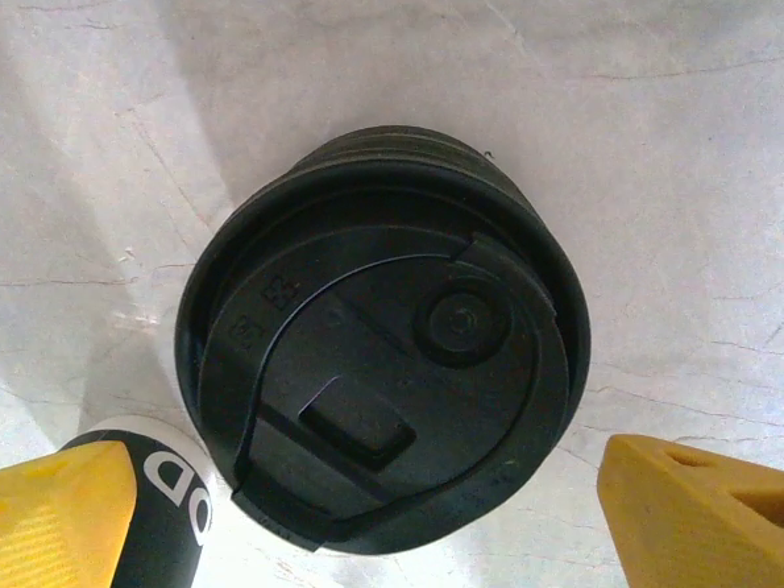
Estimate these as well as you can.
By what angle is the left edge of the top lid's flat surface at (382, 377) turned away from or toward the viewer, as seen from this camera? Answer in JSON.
{"direction": "toward", "degrees": 2}
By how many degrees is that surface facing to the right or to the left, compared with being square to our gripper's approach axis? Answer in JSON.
{"direction": "none", "degrees": 0}
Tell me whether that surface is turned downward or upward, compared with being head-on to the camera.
Down.
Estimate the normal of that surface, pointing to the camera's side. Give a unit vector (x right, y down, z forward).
[0.05, 0.34, -0.94]
